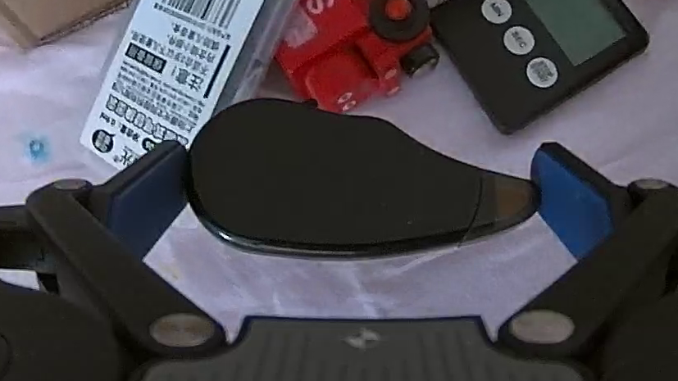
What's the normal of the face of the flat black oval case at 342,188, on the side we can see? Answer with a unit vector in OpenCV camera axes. (-0.04, -0.31, -0.95)
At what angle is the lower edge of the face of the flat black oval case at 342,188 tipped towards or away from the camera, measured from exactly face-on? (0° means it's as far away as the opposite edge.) 19° towards.
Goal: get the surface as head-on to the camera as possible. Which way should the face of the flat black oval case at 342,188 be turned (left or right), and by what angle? Turn it 2° right.
